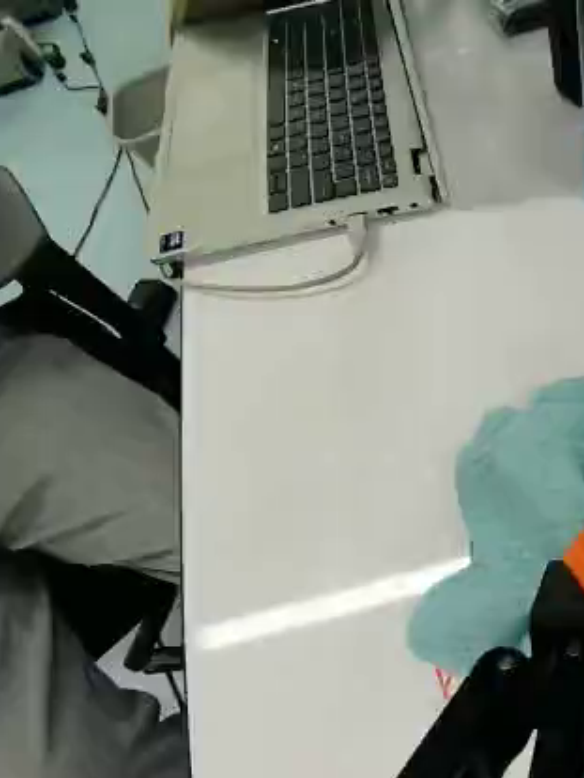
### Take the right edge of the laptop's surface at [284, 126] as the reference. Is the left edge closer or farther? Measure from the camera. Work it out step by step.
Normal (right, down, forward): x=-0.51, y=-0.43, z=-0.75
Result: farther

